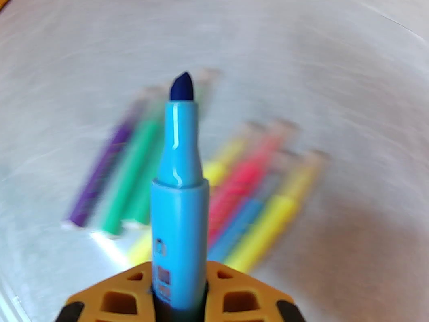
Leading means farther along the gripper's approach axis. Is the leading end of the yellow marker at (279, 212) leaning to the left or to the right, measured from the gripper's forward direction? right
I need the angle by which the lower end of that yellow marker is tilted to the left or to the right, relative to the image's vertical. 35 deg left
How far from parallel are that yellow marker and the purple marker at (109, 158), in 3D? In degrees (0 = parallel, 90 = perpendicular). 15 deg
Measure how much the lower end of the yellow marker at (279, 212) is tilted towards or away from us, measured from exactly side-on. 17 deg towards
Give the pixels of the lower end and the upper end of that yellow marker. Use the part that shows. (234, 271) and (318, 150)
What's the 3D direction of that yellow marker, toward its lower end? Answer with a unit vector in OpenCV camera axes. [-0.62, 0.74, -0.28]
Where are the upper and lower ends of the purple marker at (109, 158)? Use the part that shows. (150, 85) and (71, 231)
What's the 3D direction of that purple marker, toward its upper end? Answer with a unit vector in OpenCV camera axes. [0.40, -0.88, 0.26]
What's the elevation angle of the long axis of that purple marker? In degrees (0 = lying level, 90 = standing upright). 4 deg
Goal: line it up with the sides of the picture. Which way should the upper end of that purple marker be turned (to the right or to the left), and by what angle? turn it 28 deg left
